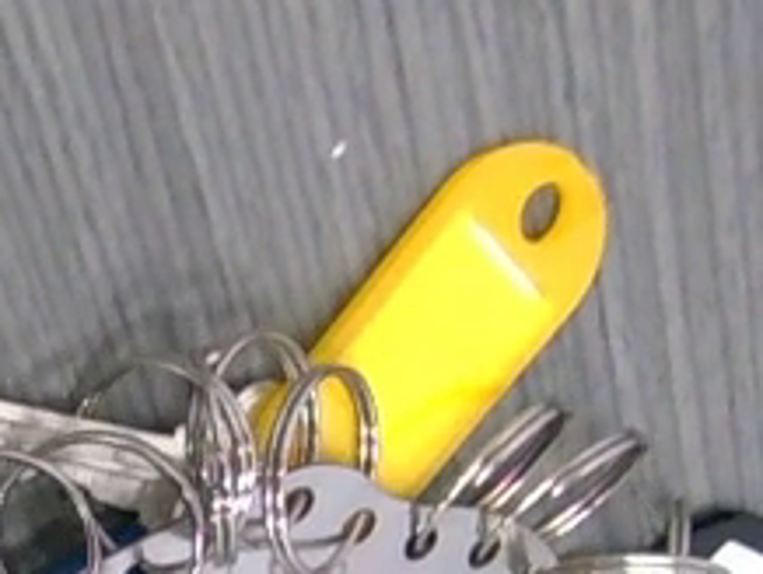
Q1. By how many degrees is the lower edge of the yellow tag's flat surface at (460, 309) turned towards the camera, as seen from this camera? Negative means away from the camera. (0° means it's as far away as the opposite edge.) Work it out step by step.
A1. Normal (right, down, forward): (0.57, 0.11, -0.81)
Result: -9

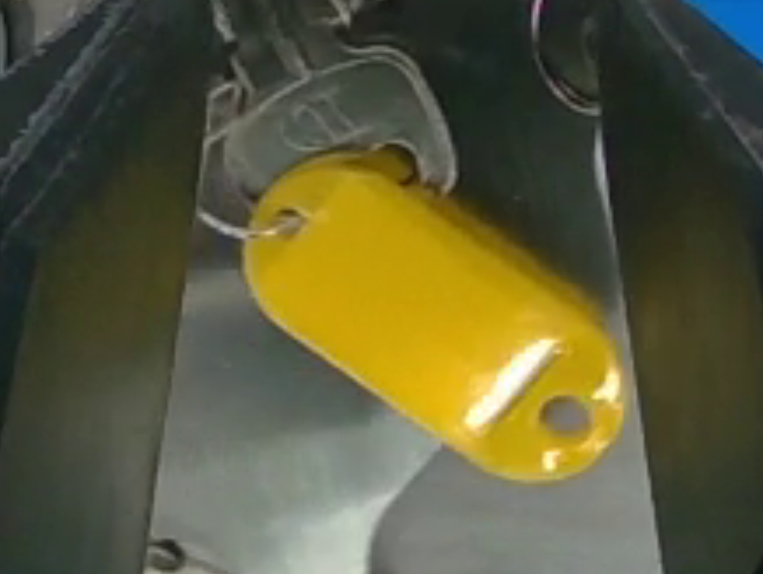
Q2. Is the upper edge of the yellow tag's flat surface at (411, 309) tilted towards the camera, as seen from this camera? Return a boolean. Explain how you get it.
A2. Normal (right, down, forward): (-0.06, 0.21, -0.98)
Result: true

